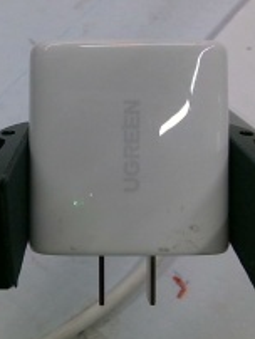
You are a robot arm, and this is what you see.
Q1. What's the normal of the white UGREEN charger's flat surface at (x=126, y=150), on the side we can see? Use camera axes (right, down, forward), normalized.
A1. x=0.09, y=0.06, z=-0.99

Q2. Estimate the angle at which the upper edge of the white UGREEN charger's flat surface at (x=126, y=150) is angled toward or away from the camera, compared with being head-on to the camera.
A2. 0°

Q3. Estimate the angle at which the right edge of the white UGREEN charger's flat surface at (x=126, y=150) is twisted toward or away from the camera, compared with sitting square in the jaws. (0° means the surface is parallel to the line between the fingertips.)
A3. 1° toward

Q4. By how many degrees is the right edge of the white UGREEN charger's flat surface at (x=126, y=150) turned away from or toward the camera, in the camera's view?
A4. 5° away

